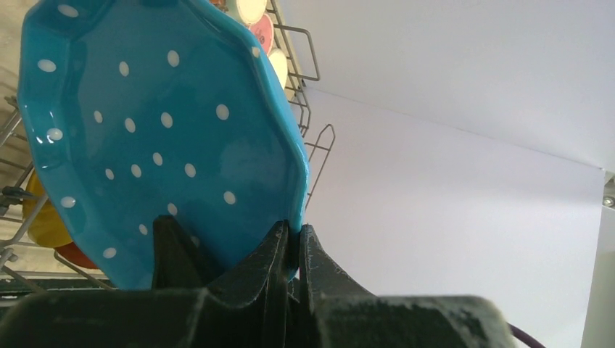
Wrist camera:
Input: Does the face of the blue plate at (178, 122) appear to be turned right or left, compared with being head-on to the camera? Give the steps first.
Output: Normal (right, down, forward): [-0.44, 0.29, -0.85]
Result: Left
